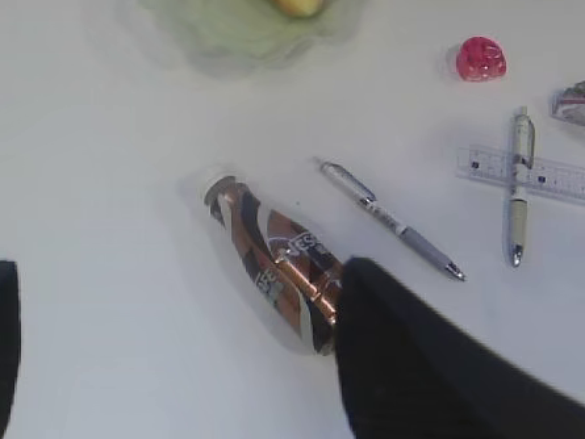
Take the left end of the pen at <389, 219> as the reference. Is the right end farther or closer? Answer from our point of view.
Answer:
closer
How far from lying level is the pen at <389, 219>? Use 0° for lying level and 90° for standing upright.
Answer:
0°
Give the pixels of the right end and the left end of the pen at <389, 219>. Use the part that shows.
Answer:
<462, 281> and <322, 162>
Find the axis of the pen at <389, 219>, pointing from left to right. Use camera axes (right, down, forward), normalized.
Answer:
[0.70, 0.67, -0.25]
